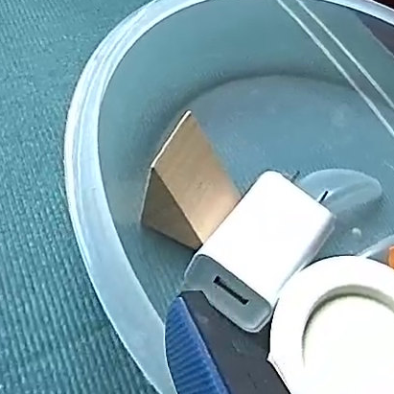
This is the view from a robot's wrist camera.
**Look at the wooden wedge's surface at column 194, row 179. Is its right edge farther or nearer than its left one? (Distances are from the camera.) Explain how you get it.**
Normal (right, down, forward): x=0.75, y=-0.16, z=-0.64
Result: Farther

